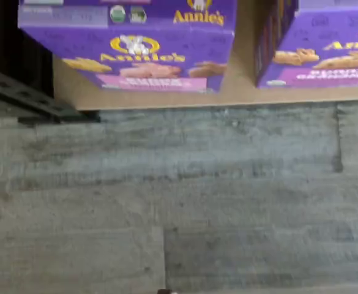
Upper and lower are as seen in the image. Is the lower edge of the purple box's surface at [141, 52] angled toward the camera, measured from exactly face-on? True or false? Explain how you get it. Normal (right, down, forward): x=-0.02, y=1.00, z=-0.07
Result: False
